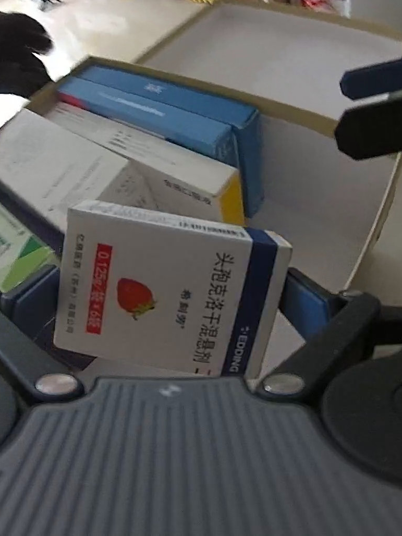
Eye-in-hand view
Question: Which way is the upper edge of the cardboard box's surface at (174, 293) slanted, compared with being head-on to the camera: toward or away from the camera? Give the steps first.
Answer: Normal (right, down, forward): x=0.03, y=0.24, z=-0.97
Result: Toward

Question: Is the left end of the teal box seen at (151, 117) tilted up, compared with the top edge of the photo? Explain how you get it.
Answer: Ends: left (59, 86); right (243, 150)
Result: Yes

